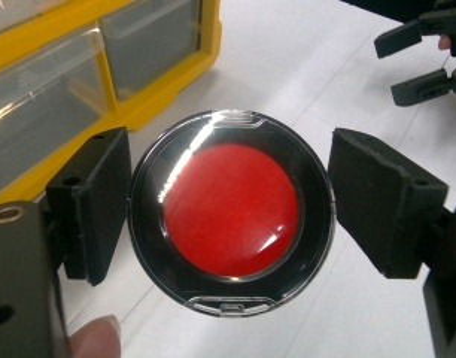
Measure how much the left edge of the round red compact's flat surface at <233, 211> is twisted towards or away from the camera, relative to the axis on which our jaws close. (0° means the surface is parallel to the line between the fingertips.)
1 degree towards
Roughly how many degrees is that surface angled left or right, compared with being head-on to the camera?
5 degrees right
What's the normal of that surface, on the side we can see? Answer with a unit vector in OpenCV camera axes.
x=0.07, y=-0.23, z=-0.97
